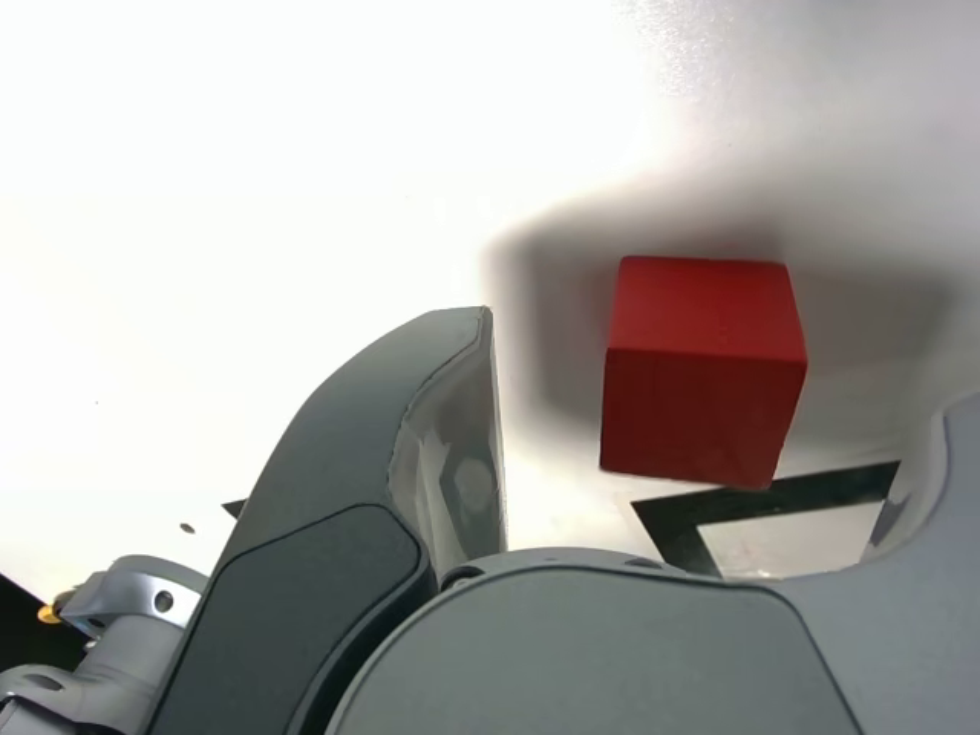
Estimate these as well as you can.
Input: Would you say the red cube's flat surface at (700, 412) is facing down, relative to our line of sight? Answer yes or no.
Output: yes
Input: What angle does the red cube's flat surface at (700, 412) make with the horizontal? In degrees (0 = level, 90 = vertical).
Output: 3 deg
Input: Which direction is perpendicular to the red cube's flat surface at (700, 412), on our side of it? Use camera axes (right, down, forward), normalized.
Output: [-0.24, 0.58, -0.78]
